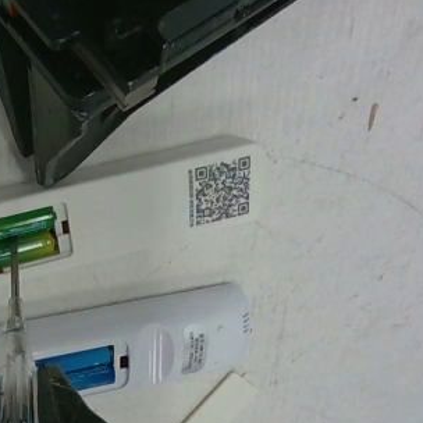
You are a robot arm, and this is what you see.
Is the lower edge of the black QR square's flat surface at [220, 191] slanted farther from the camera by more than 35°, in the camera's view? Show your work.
Normal (right, down, forward): (0.51, 0.27, -0.82)
Result: no

